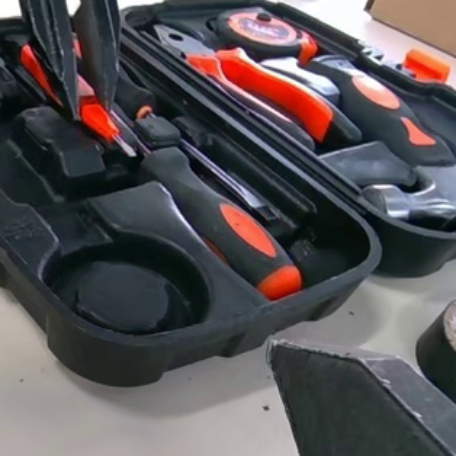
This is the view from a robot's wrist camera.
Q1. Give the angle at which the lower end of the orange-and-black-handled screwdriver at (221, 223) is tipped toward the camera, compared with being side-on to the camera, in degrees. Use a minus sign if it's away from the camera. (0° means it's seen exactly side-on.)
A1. 35

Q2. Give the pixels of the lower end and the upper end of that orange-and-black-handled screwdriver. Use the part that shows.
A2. (292, 295) and (151, 151)

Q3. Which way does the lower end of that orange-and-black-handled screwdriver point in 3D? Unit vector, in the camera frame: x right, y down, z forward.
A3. [0.58, 0.60, -0.55]

